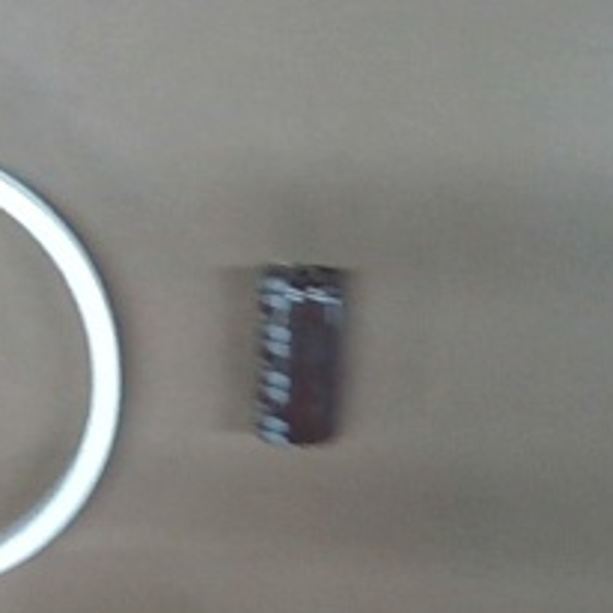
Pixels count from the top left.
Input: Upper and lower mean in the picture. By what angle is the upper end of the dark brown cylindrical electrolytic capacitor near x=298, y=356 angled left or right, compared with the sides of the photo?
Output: Right by 2 degrees
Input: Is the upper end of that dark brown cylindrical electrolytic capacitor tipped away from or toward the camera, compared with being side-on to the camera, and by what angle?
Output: Toward by 7 degrees
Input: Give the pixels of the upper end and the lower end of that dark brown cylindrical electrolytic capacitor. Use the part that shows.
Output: x=301, y=266 and x=294, y=445
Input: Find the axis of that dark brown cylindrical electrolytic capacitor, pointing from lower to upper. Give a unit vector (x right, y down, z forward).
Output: (0.03, -1.00, -0.09)
